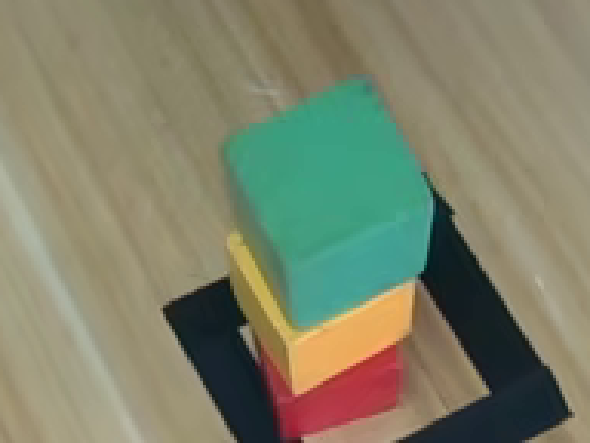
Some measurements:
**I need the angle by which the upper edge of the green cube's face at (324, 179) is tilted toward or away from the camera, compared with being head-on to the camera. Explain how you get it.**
Normal (right, down, forward): [-0.06, -0.45, -0.89]
Result: Away by 28°

